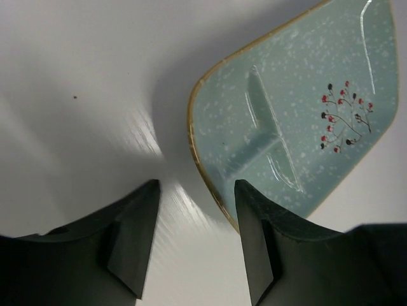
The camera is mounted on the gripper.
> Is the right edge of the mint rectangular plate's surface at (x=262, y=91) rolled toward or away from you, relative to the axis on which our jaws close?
away
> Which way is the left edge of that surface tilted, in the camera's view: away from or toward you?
toward
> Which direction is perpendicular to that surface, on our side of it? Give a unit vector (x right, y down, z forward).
x=0.53, y=0.23, z=-0.81
